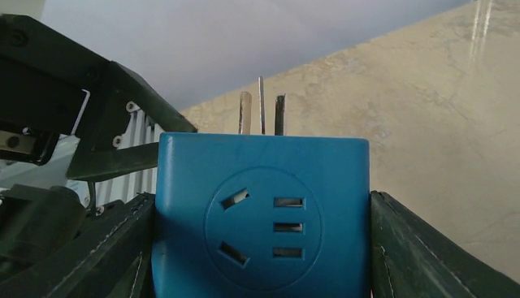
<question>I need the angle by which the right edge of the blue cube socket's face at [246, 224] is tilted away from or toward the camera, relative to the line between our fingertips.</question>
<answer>3° away</answer>
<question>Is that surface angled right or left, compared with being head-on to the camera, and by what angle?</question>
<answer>0°</answer>
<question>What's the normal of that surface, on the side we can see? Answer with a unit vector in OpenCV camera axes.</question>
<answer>[0.04, 0.01, -1.00]</answer>
